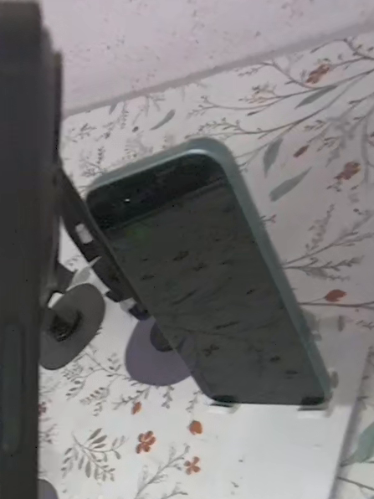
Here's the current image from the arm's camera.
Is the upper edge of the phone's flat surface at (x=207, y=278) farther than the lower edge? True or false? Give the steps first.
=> Normal (right, down, forward): x=-0.34, y=0.67, z=-0.66
Result: False.
